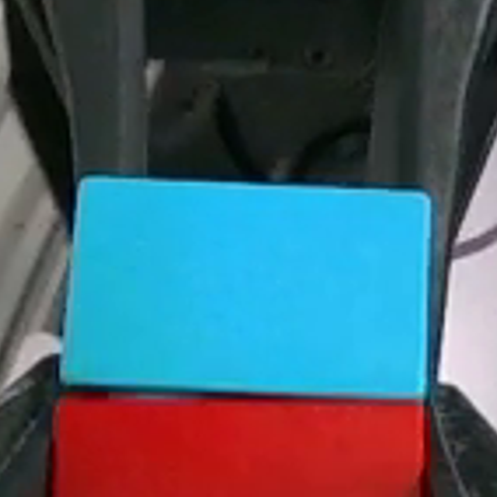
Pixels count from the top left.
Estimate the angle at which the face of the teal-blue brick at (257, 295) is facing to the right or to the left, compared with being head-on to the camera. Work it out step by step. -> Normal (right, down, forward): (-0.04, -0.41, -0.91)
Result: 2° to the left
